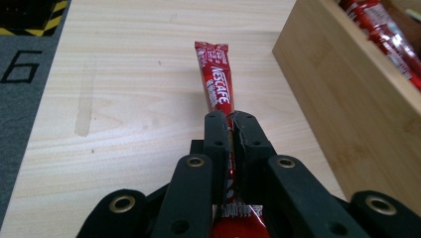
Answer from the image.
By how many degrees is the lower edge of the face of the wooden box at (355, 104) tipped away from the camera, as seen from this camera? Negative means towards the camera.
1
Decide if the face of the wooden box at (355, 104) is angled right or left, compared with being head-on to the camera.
Left.
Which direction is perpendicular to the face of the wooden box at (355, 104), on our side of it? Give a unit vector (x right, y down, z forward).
[-0.97, 0.05, -0.25]
